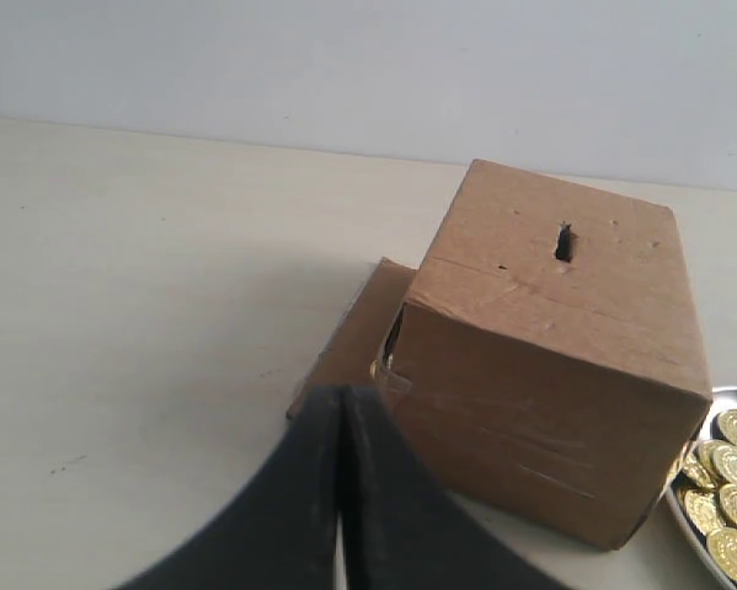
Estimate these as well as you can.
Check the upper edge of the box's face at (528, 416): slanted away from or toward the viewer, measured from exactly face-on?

Toward.

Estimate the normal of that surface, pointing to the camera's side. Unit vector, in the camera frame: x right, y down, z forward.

(-0.30, 0.50, -0.82)

